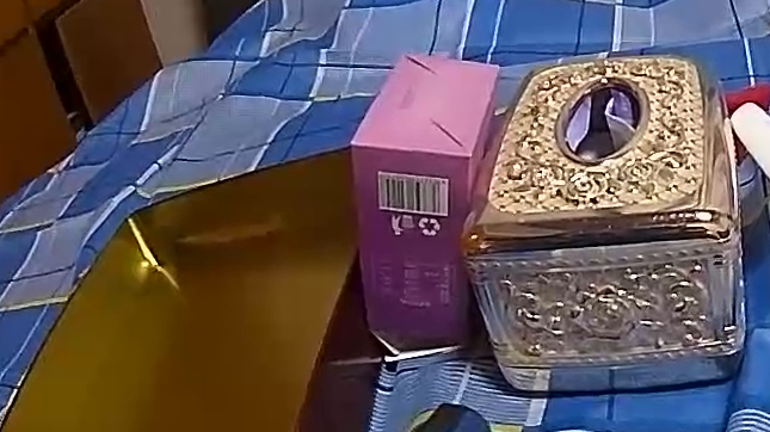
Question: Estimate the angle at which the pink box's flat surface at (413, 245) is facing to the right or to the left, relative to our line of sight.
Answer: left by 16°

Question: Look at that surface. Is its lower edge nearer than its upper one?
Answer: no

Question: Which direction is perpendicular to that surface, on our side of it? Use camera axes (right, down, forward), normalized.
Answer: (-0.26, 0.57, -0.78)

